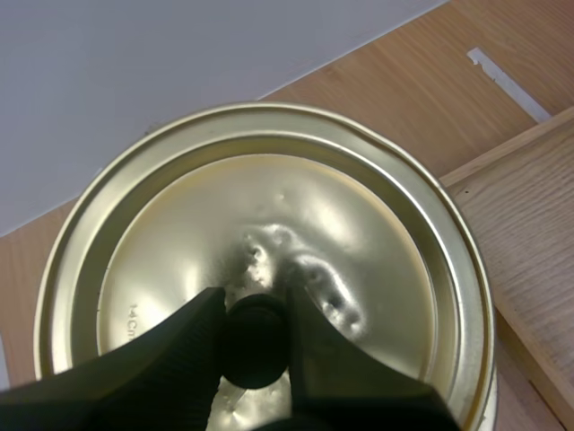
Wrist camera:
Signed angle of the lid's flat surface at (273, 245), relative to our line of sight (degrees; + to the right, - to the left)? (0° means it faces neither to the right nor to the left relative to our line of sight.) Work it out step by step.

Normal (right, down, forward): [-0.04, -0.08, -1.00]
Result: -5

